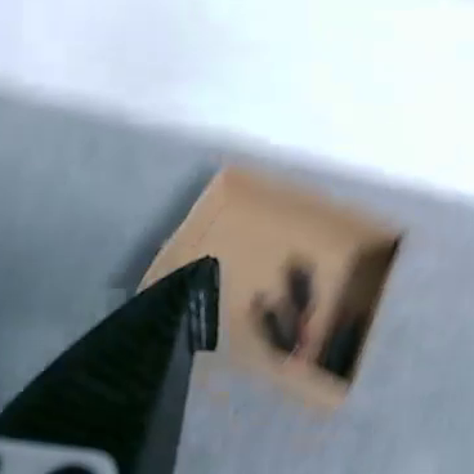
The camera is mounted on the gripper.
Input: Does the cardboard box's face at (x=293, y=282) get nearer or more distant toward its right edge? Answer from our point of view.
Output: more distant
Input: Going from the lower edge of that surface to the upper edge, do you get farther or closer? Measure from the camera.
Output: farther
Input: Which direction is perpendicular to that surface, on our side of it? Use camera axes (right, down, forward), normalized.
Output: (0.07, -0.59, -0.80)
